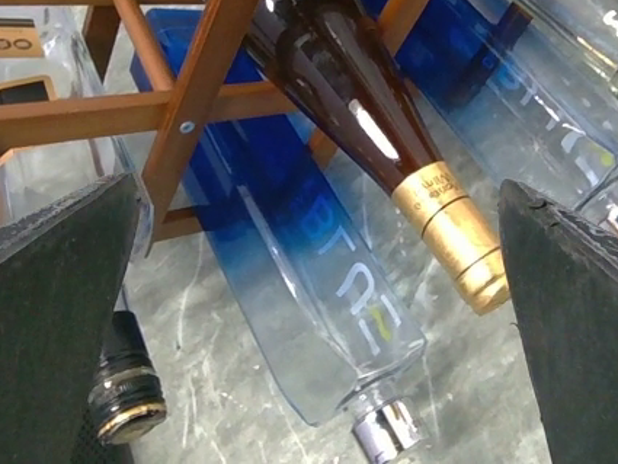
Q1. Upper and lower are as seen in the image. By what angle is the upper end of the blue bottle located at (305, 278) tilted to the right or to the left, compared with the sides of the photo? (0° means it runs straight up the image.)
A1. to the left by 28°

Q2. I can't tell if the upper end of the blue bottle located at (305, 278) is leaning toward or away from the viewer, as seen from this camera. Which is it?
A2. away from the viewer

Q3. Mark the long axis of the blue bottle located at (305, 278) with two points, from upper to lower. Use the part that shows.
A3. (221, 118) and (399, 455)

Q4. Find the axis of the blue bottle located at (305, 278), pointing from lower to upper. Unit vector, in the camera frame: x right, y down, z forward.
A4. (-0.43, -0.76, 0.48)

